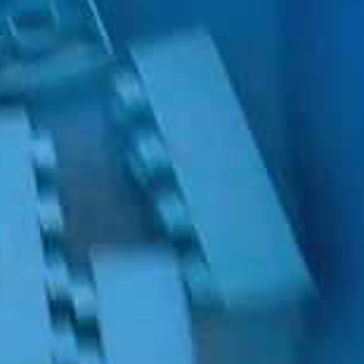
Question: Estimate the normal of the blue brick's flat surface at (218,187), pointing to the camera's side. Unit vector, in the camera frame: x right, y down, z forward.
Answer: x=0.11, y=-0.25, z=-0.96

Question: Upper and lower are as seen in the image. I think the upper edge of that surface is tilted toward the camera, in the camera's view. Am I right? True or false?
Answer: false

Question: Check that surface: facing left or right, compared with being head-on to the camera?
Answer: right

